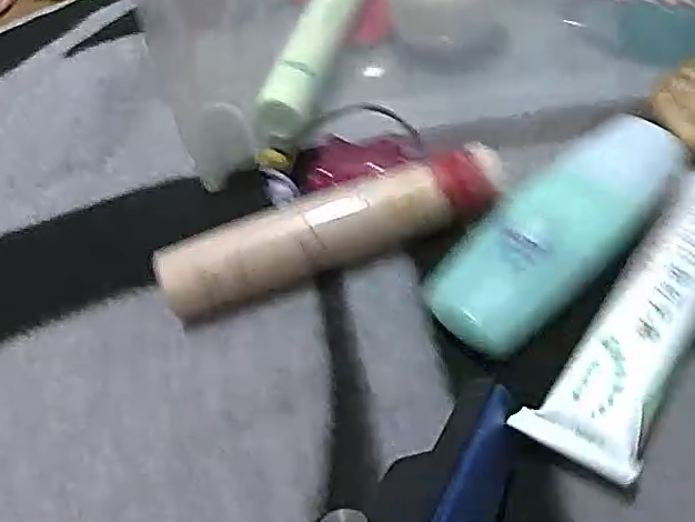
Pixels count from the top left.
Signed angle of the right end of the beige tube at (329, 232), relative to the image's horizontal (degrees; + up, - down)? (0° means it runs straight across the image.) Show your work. Ends: right (502, 169); left (161, 300)
Result: 21
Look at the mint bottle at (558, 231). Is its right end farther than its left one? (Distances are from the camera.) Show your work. Ends: right (669, 128); left (449, 335)
Axis, left to right (right, down, forward): x=0.75, y=-0.62, z=0.22
Result: Yes.
